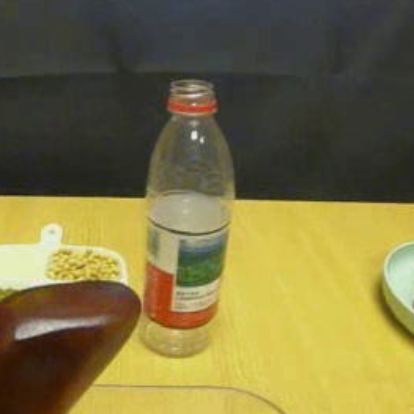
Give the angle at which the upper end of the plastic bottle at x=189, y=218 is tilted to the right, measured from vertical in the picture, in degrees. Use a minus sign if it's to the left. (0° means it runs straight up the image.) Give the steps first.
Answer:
Ends: upper x=194, y=80; lower x=172, y=355
Result: 4
